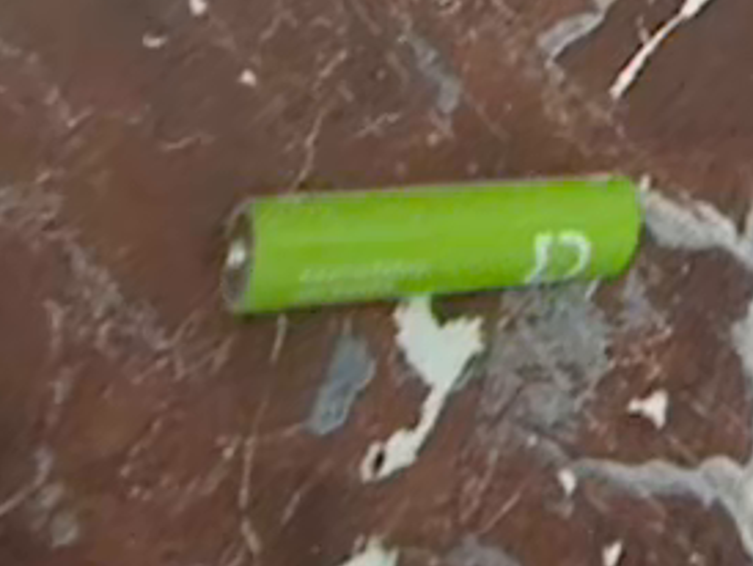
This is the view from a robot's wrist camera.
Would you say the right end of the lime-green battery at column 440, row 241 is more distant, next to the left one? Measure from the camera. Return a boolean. True
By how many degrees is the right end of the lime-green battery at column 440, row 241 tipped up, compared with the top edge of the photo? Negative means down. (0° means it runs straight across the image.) 4
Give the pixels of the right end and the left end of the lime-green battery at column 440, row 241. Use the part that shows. column 639, row 226 and column 227, row 257
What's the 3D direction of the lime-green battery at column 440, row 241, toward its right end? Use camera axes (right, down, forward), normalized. [0.94, 0.01, 0.35]
